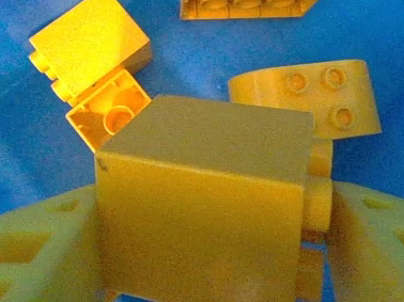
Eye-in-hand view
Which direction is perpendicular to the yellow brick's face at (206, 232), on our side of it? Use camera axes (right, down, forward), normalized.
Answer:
(-0.21, 0.42, -0.88)
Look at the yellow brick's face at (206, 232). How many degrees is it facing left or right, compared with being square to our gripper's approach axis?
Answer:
11 degrees left
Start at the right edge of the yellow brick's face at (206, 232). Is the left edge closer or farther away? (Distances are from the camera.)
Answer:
farther away
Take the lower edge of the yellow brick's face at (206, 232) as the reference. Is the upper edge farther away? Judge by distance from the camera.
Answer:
nope
